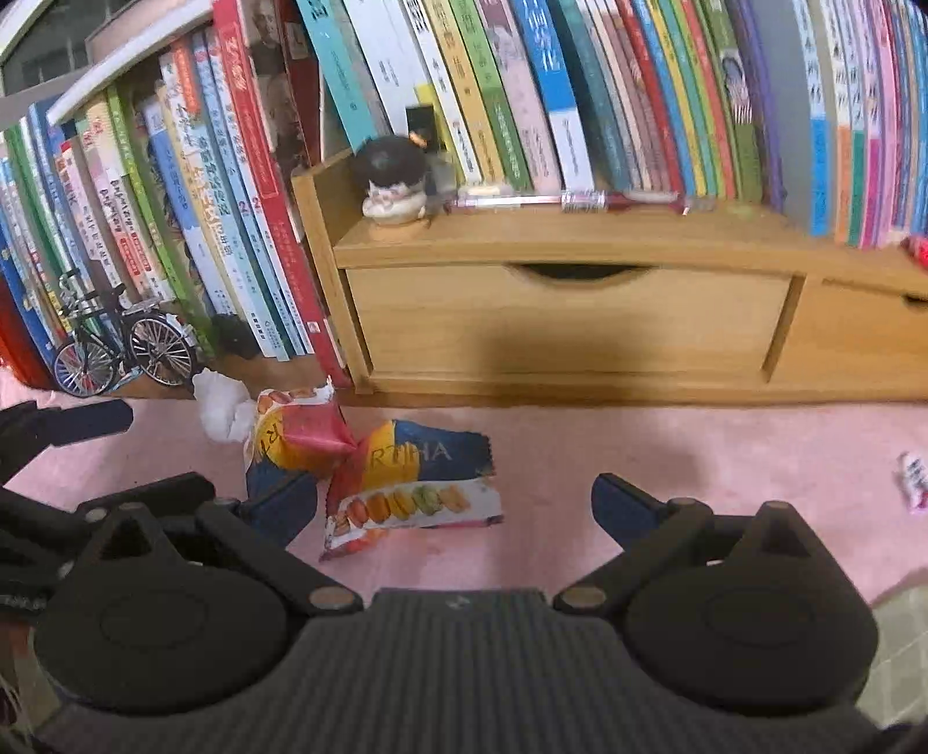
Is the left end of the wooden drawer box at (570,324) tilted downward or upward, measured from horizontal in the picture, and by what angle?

0°

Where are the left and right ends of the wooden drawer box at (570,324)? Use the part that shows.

(347,327) and (789,330)

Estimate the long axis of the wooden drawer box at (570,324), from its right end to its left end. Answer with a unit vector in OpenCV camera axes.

[-0.99, -0.01, 0.17]

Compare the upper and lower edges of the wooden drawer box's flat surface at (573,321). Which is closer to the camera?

the upper edge

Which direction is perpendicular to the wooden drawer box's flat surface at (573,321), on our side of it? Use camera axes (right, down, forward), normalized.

[-0.15, 0.56, -0.82]

